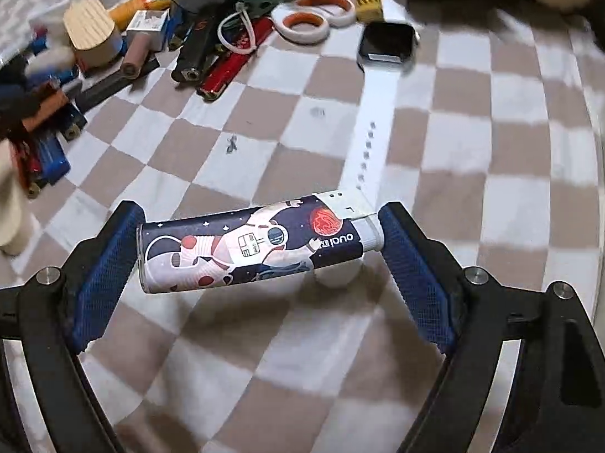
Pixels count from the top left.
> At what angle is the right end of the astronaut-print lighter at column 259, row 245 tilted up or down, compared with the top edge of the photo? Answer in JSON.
{"direction": "up", "degrees": 12}
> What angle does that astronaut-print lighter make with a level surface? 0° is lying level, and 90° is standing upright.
15°
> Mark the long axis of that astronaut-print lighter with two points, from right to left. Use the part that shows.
column 378, row 213 and column 137, row 266
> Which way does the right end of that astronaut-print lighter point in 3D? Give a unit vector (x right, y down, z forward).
[0.95, -0.24, 0.22]
